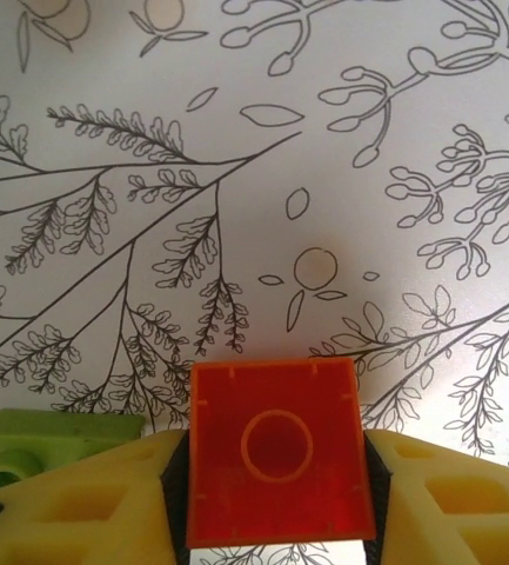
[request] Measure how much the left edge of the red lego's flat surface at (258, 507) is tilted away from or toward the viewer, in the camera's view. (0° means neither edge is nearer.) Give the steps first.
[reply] Normal (right, down, forward): (0.02, -0.30, -0.96)
Result: toward by 2 degrees
